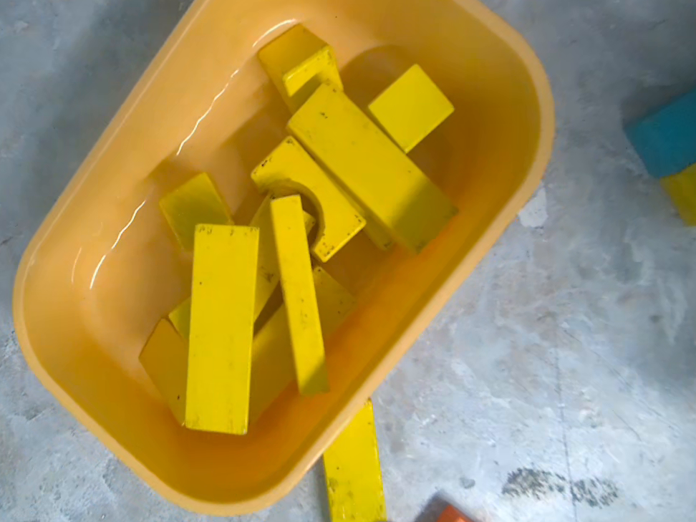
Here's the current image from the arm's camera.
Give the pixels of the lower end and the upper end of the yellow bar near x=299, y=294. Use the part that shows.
x=314, y=394 and x=284, y=197
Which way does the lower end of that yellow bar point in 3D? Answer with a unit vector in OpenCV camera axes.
(0.16, 0.99, 0.06)
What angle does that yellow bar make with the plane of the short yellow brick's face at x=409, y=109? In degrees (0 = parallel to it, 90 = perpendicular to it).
0°
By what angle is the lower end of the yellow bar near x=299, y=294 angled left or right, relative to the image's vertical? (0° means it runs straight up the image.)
right by 9°
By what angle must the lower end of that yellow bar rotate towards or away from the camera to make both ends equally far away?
turn it towards the camera by 6°
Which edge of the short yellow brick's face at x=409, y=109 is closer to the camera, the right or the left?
left
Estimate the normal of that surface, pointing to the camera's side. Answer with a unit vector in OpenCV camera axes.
(0.18, 0.03, -0.98)
